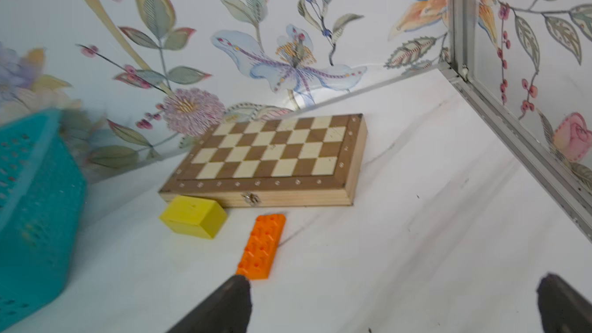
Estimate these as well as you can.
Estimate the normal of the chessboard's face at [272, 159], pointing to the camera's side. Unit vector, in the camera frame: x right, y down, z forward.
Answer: x=-0.36, y=-0.67, z=-0.65
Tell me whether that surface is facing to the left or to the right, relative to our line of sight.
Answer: to the left
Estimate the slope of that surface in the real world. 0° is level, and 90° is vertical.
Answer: 0°
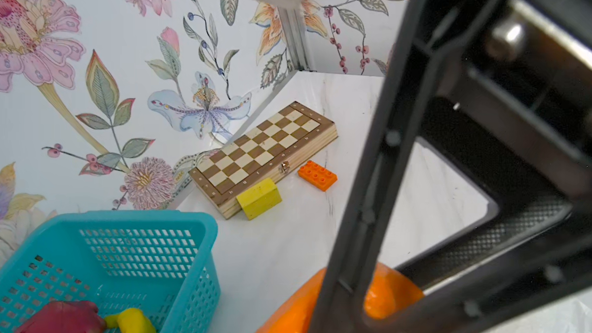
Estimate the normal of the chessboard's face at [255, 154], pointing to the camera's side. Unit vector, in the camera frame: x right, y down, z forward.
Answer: x=-0.26, y=-0.74, z=-0.62
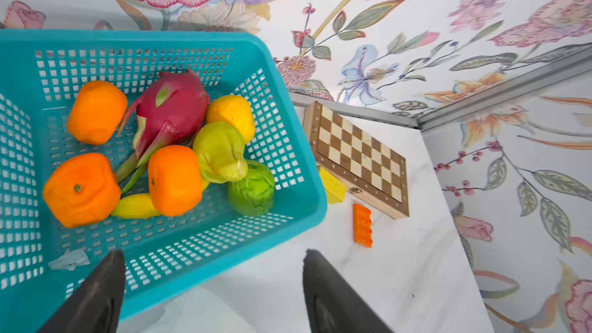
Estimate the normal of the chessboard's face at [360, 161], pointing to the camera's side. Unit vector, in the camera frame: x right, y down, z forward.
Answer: x=0.63, y=-0.26, z=-0.73
